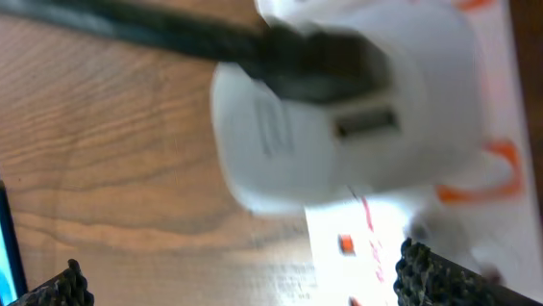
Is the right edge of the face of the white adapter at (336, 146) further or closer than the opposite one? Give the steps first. Normal (right, down, forward): [-0.39, 0.13, -0.91]
Result: Closer
